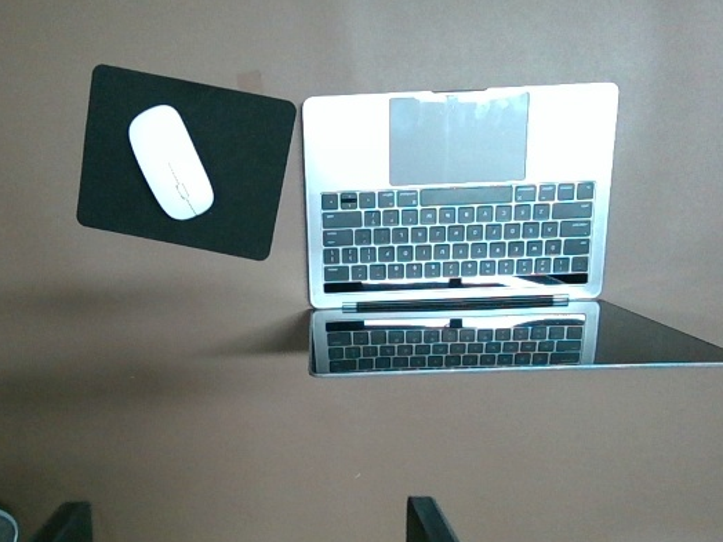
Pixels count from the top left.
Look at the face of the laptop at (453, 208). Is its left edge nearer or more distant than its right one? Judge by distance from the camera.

nearer

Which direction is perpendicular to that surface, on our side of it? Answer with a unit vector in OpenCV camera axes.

(0.10, 0.16, -0.98)

